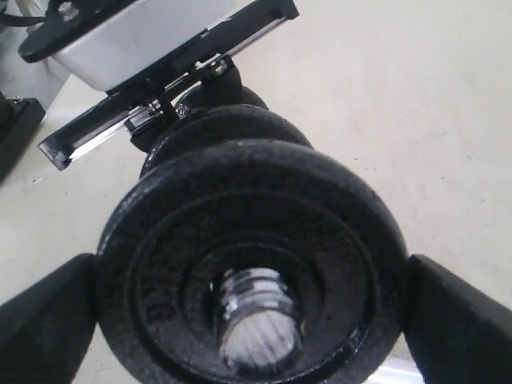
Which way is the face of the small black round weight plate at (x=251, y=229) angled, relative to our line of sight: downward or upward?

down

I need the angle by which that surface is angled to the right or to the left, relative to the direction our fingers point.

3 deg right

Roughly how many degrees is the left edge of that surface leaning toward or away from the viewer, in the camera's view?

3 deg toward

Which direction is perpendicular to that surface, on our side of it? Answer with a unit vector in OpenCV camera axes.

(0.06, 0.31, -0.95)

